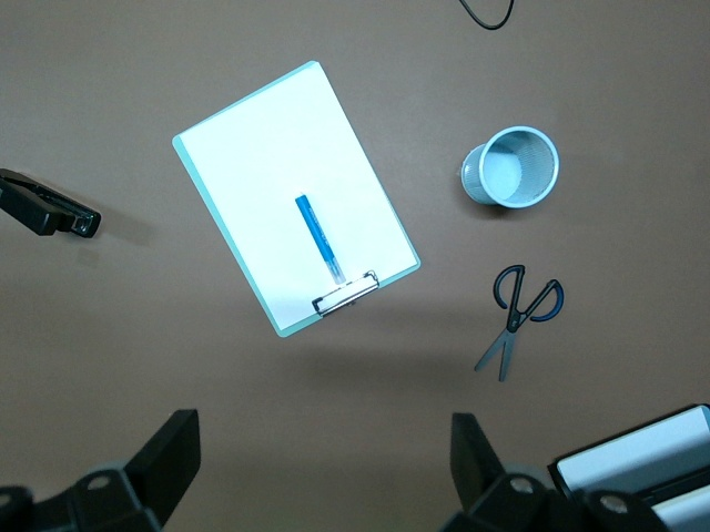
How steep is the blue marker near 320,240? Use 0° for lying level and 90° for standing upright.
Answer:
6 degrees
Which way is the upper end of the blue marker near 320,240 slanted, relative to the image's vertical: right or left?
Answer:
left
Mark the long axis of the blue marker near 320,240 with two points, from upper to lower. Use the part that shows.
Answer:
299,195 and 341,283
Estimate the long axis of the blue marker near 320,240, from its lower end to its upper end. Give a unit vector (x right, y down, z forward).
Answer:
(-0.42, -0.89, -0.18)
